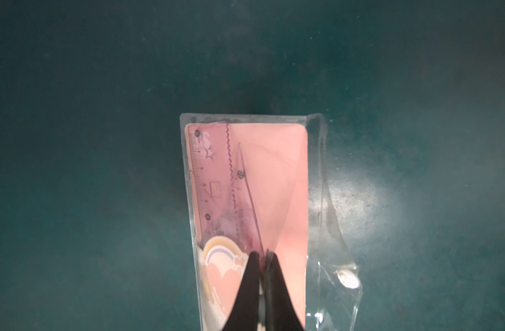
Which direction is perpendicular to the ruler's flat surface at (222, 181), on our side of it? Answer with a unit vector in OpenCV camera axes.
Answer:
(-0.22, 0.14, -0.97)
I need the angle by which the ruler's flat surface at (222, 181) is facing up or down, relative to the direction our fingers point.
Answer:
up by 20 deg
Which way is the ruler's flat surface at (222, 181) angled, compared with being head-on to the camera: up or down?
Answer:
down
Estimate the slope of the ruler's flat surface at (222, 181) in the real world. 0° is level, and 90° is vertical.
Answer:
12 deg
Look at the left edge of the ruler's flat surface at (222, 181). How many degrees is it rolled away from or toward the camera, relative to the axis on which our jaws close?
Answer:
away by 10 deg
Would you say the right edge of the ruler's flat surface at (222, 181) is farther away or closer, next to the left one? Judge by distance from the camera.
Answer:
closer
